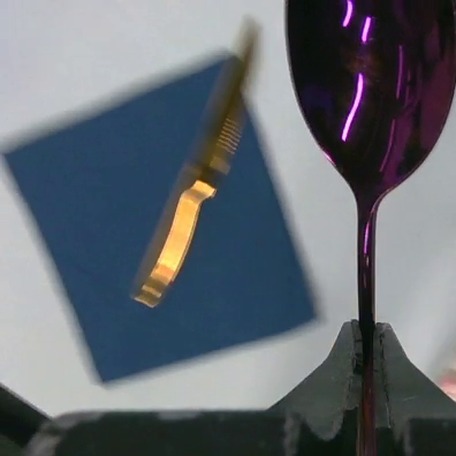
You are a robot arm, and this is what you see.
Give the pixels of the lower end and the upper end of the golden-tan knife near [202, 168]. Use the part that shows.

[147, 306] and [260, 26]

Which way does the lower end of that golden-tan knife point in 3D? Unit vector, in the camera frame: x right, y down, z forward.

(-0.38, 0.88, 0.28)

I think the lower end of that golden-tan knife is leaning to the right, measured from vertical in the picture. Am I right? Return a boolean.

false

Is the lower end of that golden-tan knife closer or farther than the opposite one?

farther

